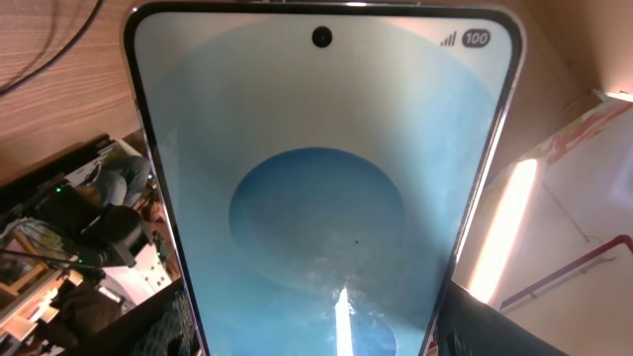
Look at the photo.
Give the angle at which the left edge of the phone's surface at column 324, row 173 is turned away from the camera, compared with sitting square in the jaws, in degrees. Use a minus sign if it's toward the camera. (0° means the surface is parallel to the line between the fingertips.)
2
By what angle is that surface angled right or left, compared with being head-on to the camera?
1° left
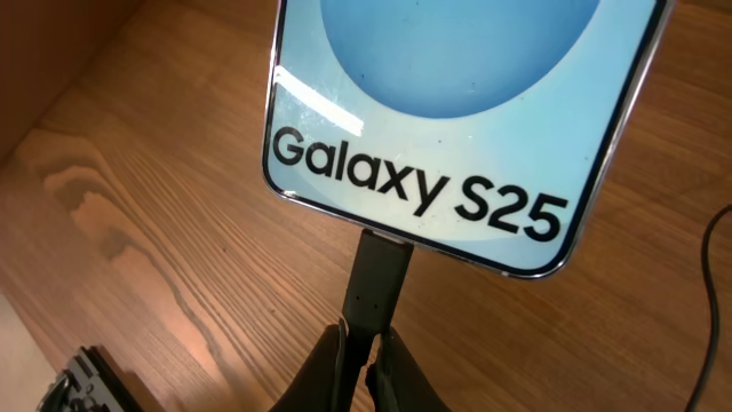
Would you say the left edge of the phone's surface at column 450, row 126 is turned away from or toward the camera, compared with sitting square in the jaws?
Away from the camera
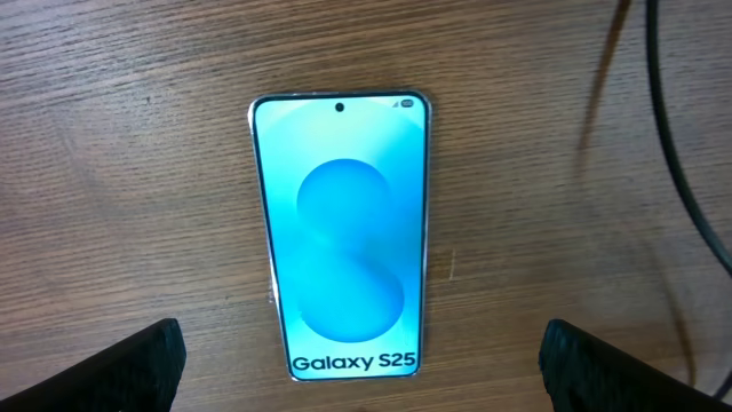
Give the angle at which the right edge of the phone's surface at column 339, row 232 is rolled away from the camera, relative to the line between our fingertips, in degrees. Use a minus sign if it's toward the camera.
3
